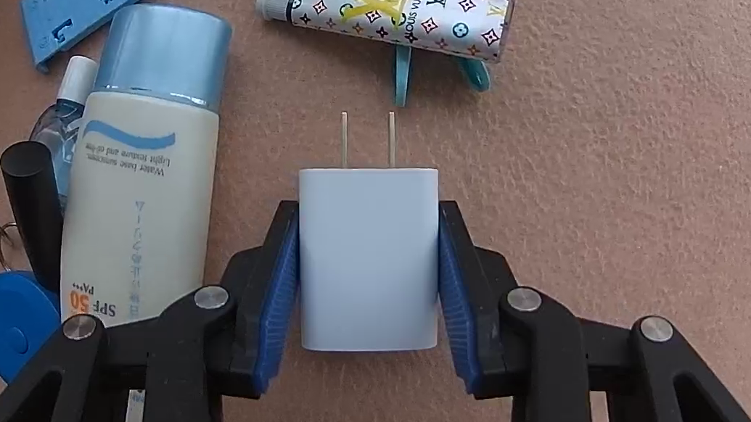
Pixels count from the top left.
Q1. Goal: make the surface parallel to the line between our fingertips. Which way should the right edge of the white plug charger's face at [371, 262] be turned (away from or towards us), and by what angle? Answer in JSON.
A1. {"turn": "away", "degrees": 2}

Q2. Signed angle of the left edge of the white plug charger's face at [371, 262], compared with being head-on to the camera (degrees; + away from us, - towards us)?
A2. 1

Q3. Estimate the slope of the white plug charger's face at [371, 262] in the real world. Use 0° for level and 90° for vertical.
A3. 3 degrees

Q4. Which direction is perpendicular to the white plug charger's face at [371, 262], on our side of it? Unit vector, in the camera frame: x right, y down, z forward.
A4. [-0.01, -0.01, -1.00]

